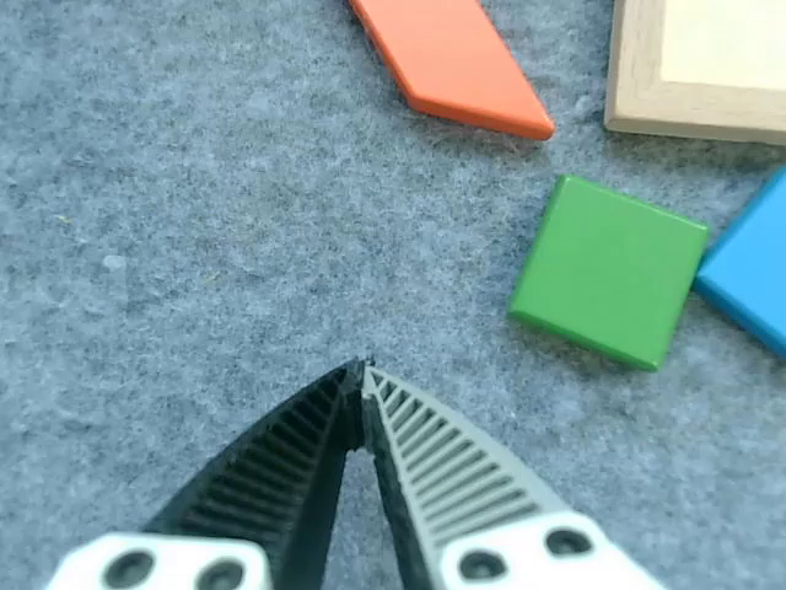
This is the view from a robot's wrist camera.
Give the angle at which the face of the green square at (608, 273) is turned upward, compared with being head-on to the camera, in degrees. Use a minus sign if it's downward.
8
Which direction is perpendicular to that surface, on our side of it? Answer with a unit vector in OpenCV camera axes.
x=-0.05, y=-0.10, z=-0.99
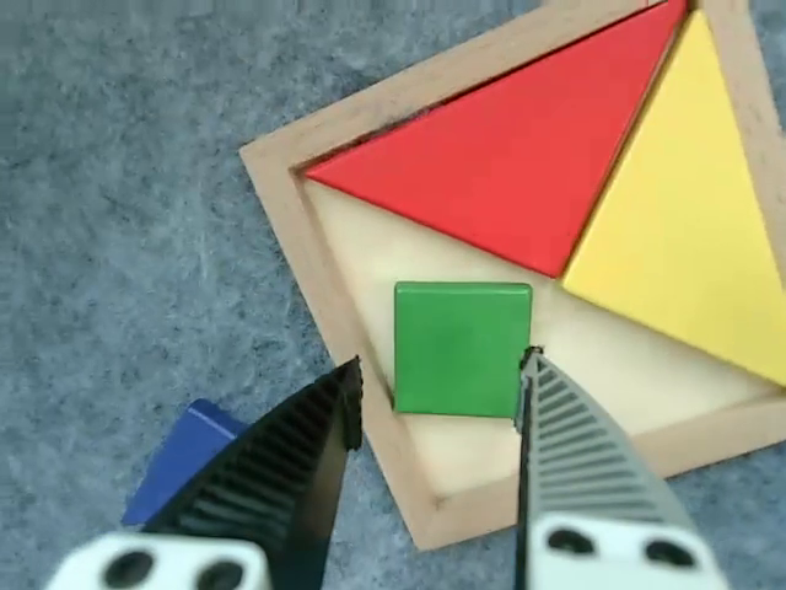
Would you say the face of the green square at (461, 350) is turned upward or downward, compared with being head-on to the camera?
down
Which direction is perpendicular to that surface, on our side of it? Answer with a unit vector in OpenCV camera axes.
x=-0.14, y=0.20, z=-0.97
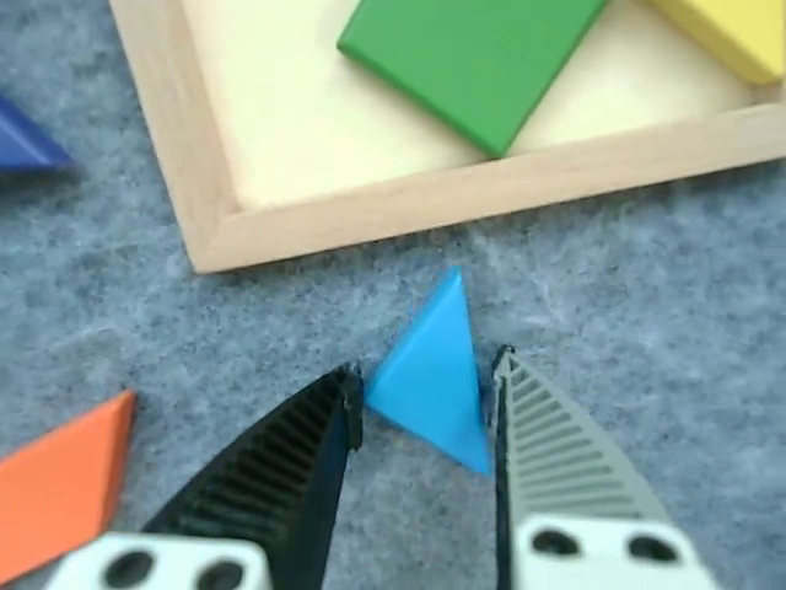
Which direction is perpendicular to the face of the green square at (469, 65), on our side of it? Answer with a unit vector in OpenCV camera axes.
x=-0.02, y=0.28, z=-0.96
